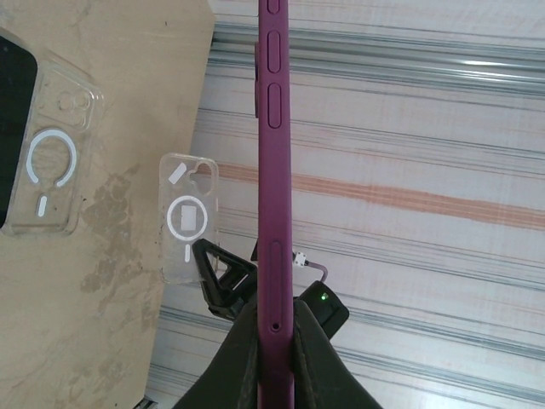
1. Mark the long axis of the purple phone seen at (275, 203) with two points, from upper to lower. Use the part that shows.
(276, 0) and (274, 408)
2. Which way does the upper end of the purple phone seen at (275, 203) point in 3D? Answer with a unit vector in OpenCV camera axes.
x=0.01, y=-0.99, z=0.15
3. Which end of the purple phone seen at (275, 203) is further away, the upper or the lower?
the upper end
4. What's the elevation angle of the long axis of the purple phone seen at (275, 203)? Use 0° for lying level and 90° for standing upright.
11°
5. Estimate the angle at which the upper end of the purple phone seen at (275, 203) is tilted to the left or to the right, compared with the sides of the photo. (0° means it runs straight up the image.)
0°
